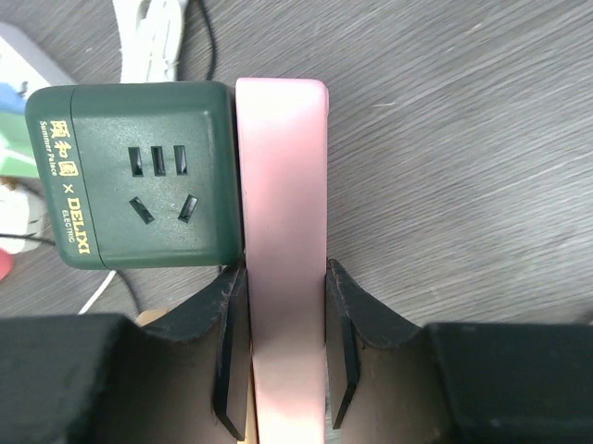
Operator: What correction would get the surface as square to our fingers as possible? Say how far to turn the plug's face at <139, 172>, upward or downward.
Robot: Turn it downward by 33 degrees
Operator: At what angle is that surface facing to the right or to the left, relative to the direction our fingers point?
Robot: To the right by 4 degrees
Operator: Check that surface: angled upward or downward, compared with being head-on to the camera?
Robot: Downward
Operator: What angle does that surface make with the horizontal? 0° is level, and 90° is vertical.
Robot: 25 degrees
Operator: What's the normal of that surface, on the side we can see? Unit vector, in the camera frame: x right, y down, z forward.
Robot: x=0.06, y=0.30, z=-0.95
